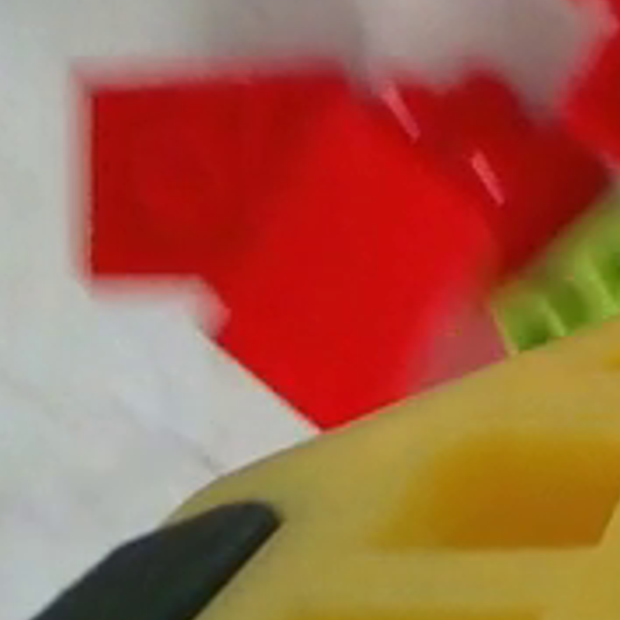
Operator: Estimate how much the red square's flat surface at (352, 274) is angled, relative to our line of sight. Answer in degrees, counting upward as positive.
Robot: -13
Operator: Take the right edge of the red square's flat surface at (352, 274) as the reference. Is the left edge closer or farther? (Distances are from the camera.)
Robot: farther
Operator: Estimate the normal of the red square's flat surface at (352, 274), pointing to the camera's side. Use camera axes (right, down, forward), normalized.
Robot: x=-0.65, y=0.19, z=-0.74
